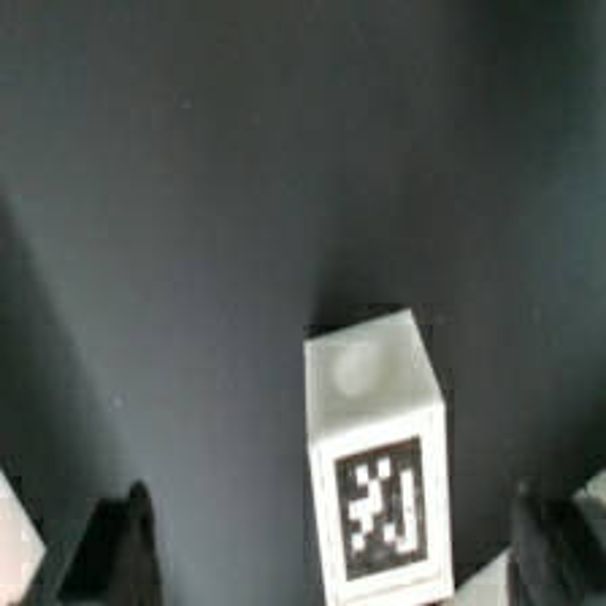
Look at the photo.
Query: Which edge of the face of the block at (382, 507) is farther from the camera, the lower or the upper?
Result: Lower.
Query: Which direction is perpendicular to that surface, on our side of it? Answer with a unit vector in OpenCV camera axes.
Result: (0.00, 0.36, -0.93)
